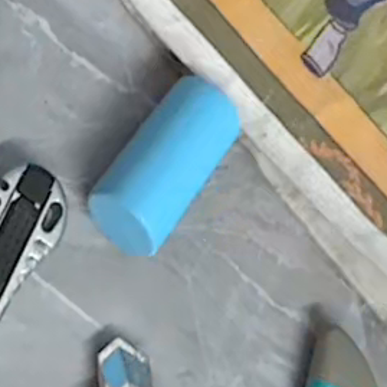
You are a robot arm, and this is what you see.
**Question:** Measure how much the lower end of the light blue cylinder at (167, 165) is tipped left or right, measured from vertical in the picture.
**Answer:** 35° left

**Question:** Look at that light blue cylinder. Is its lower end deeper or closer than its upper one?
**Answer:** closer

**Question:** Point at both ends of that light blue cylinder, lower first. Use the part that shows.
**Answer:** (112, 241) and (219, 90)

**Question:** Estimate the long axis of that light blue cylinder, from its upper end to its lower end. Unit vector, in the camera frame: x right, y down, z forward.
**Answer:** (-0.53, 0.71, -0.46)

